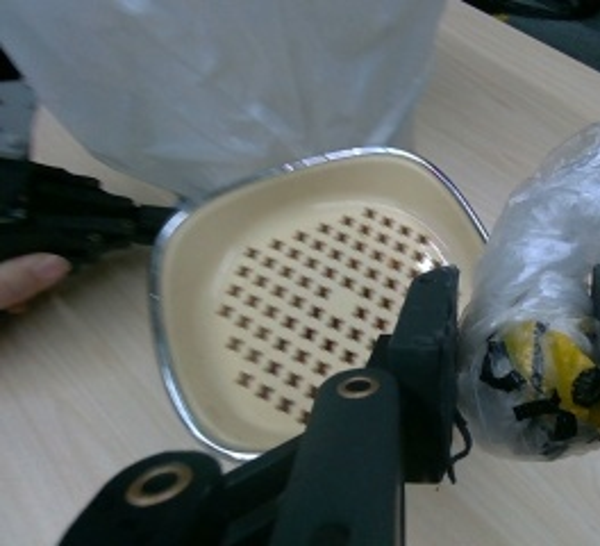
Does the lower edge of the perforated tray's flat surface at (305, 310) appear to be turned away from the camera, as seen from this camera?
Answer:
no
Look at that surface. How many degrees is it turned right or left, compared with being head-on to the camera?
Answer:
left by 14 degrees
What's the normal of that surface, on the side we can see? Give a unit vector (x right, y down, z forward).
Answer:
[-0.22, -0.53, -0.82]
